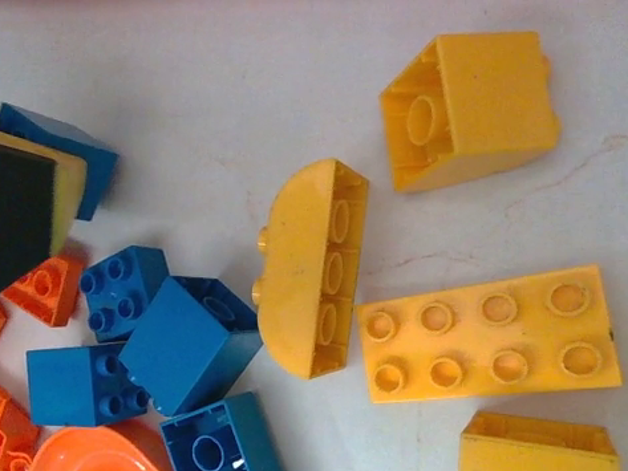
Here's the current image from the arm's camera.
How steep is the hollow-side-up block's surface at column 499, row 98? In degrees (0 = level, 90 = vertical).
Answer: 42 deg
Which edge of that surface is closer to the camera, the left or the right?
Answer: the left edge
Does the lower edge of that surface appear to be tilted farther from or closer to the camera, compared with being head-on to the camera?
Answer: closer to the camera
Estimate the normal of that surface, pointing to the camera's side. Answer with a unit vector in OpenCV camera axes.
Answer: (0.35, -0.22, -0.91)
